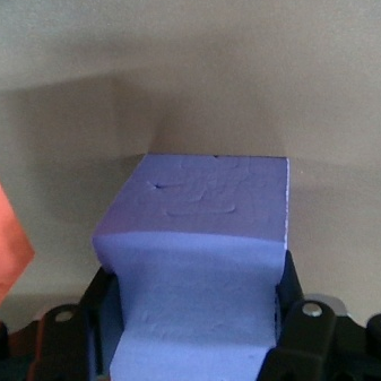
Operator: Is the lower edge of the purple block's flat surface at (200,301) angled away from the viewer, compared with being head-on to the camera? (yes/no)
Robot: yes
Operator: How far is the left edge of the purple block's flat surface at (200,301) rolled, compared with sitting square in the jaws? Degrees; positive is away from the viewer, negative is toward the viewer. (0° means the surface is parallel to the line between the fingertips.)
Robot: 6
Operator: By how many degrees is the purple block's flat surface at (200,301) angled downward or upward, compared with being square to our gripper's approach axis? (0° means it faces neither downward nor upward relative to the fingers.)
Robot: 10° down
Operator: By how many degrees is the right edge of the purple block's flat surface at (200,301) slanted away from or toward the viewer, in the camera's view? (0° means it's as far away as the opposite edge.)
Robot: 11° toward
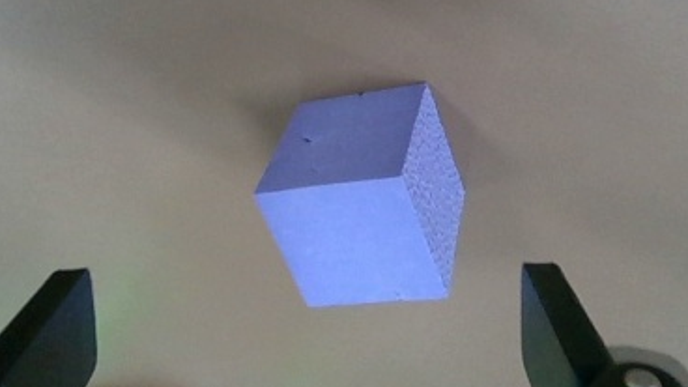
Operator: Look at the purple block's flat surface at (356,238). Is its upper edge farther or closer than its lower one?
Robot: closer
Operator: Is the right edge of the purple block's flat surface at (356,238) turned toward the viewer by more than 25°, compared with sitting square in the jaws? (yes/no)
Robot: no
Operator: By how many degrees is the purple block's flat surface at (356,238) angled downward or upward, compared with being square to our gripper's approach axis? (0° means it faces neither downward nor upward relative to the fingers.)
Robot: 21° down
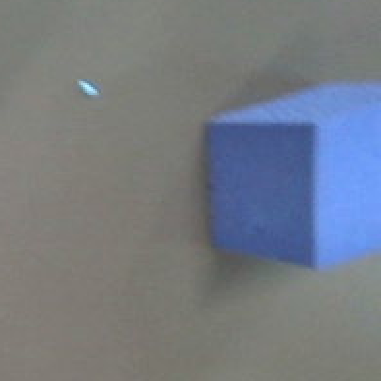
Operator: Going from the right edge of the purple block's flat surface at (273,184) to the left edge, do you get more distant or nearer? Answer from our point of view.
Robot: more distant
